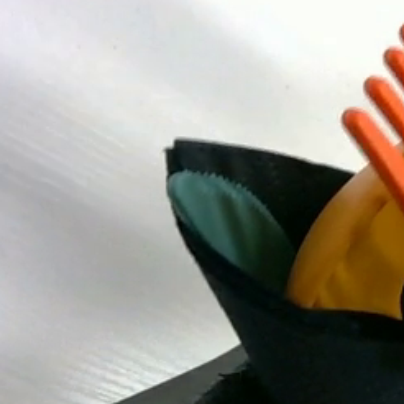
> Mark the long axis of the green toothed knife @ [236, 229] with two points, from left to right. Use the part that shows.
[175, 171] and [293, 282]
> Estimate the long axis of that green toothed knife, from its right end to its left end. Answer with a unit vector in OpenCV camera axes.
(-0.56, -0.57, -0.60)
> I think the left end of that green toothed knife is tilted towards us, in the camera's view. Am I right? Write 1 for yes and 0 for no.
1
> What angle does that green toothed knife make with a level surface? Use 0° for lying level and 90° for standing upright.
24 degrees
